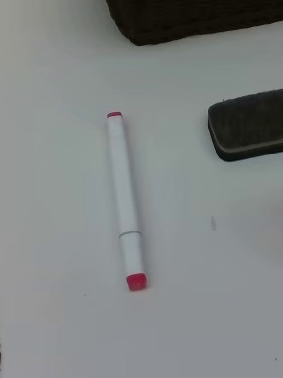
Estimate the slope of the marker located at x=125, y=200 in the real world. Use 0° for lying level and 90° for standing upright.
1 deg

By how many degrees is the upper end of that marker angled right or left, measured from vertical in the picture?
7 deg left

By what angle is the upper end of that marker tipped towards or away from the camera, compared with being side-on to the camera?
36 deg away

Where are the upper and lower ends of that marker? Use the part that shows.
x=114, y=112 and x=136, y=290

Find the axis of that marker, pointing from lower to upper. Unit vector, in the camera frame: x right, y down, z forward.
(-0.12, -0.80, 0.58)

